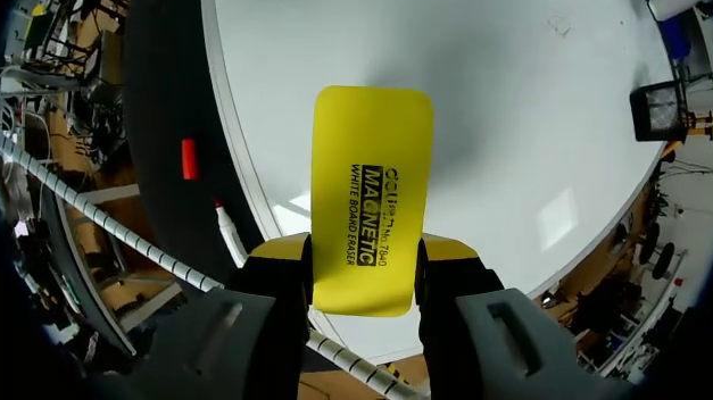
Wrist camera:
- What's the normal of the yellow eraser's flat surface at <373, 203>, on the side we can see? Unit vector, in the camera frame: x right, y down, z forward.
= (-0.05, 0.21, -0.98)
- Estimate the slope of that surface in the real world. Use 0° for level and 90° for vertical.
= 3 degrees
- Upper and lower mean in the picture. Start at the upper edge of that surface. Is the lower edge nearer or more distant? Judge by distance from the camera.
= more distant
